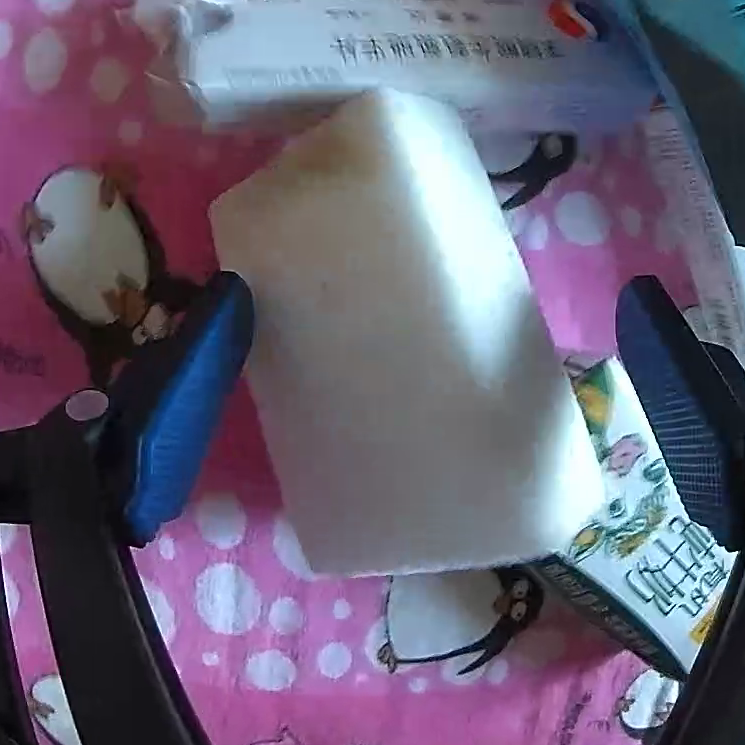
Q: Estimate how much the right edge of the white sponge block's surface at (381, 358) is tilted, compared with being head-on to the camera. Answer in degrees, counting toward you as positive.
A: 28
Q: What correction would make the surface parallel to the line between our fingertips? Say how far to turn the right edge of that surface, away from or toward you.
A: Turn it 23° away from me.
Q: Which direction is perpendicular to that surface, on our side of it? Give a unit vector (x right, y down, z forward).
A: [-0.47, 0.14, -0.87]
